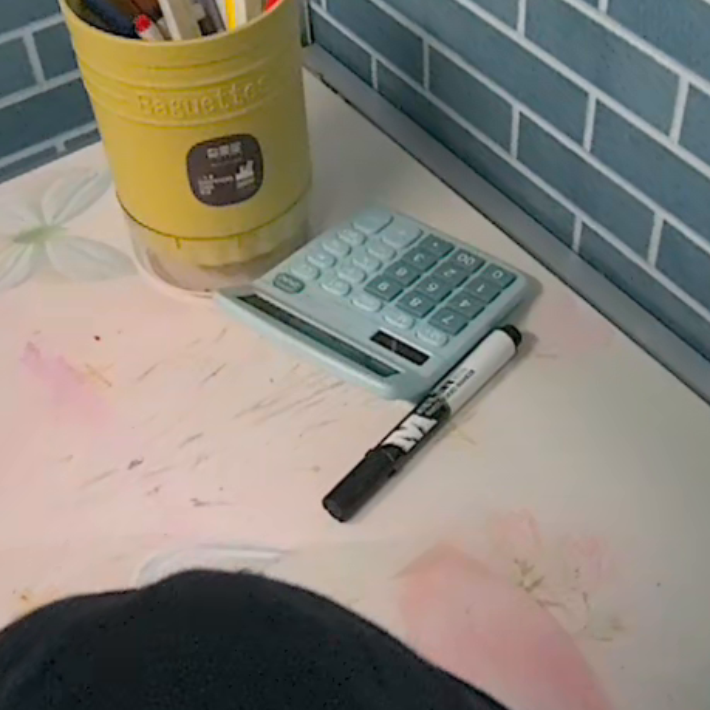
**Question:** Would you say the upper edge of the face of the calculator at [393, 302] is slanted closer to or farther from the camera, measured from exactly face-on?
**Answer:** farther from the camera

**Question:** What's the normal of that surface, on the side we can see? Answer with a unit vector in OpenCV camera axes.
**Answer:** x=-0.05, y=-0.72, z=-0.69

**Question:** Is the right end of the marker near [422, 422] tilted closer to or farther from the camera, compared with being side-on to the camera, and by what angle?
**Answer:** farther from the camera by 26 deg

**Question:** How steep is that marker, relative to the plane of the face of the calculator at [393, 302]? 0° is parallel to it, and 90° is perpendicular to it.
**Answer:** 6 deg

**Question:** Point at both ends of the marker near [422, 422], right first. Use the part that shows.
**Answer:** [515, 330] and [329, 514]

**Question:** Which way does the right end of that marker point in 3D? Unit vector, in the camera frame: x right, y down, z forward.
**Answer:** x=0.69, y=-0.59, z=0.42

